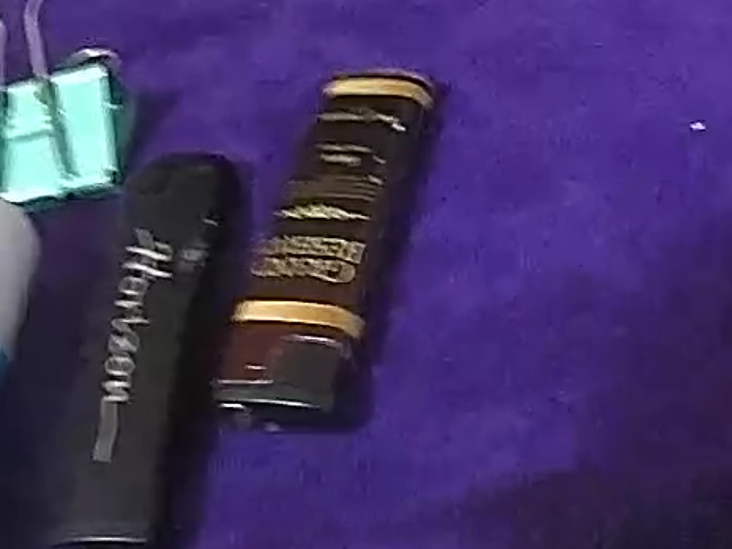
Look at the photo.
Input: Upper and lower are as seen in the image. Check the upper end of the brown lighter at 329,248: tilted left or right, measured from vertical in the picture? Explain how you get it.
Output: Ends: upper 397,67; lower 273,432
Result: right
